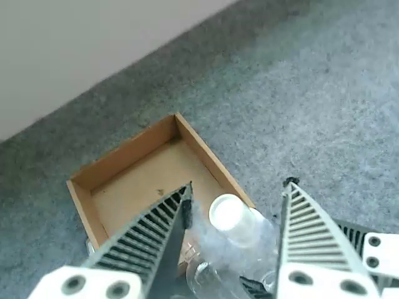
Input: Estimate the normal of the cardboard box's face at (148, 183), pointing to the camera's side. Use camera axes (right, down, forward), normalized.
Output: x=-0.14, y=-0.50, z=-0.86
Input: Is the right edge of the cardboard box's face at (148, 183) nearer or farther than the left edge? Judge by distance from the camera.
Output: nearer
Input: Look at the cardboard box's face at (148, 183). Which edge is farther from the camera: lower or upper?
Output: upper
